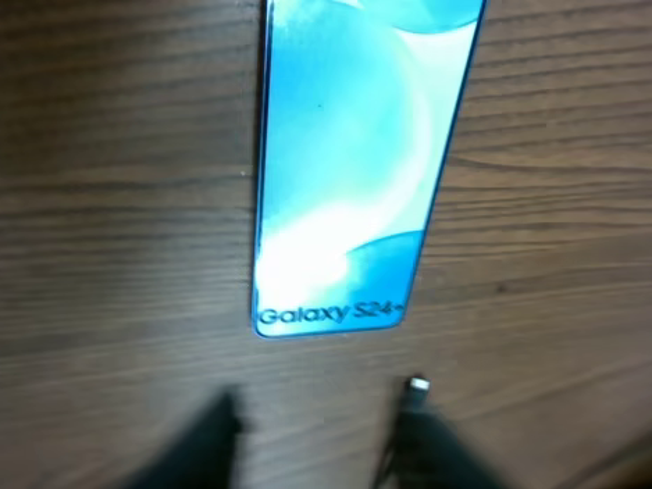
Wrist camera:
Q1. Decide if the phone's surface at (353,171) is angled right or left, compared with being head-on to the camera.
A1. Right

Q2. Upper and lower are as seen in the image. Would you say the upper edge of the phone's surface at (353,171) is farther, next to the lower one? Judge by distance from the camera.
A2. Nope

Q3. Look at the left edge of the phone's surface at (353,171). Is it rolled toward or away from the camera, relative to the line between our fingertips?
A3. Toward

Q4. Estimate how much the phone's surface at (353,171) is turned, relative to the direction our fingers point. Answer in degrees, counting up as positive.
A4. -7

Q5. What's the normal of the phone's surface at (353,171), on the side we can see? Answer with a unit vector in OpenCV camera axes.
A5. (0.25, 0.52, -0.82)

